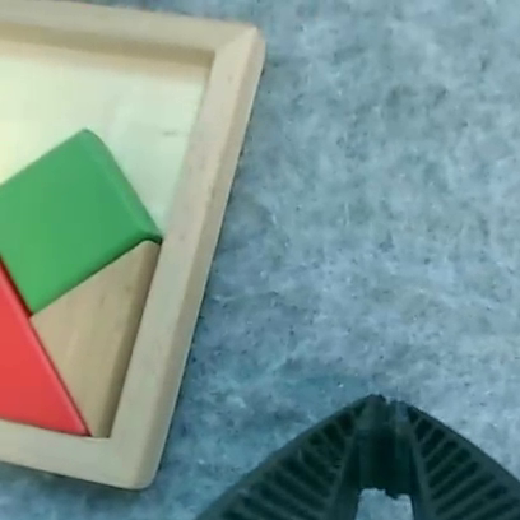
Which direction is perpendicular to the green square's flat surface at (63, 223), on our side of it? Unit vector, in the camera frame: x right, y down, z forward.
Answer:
(-0.31, -0.25, -0.92)
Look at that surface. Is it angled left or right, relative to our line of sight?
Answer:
Left.
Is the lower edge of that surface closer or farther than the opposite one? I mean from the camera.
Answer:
Closer.
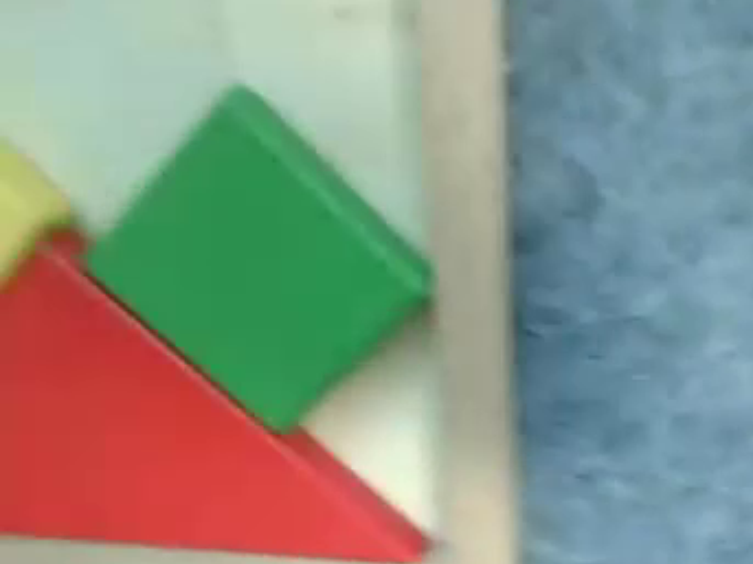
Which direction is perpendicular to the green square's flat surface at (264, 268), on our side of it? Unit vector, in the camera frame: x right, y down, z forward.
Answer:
(-0.27, 0.27, -0.92)
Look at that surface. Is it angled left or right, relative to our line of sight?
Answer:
Left.
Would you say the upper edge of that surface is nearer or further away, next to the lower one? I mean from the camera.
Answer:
Nearer.
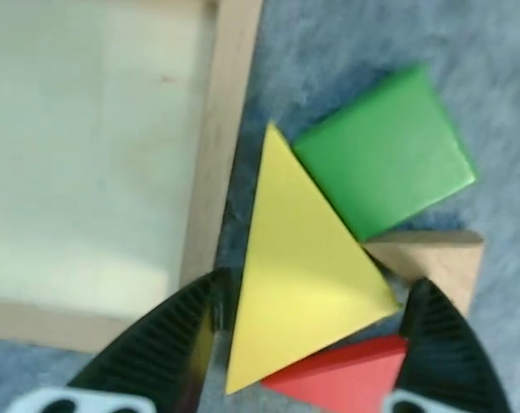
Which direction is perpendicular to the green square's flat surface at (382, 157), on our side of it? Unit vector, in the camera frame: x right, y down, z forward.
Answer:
(-0.05, 0.42, -0.91)
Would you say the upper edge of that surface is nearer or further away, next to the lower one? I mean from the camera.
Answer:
Nearer.
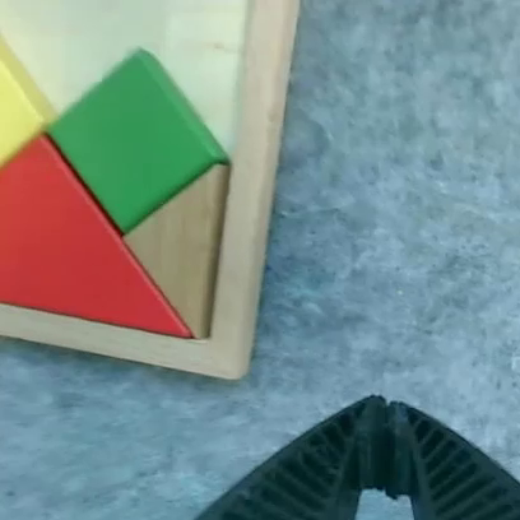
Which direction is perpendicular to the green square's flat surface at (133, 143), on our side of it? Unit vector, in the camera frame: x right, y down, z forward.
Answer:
(-0.33, 0.05, -0.94)
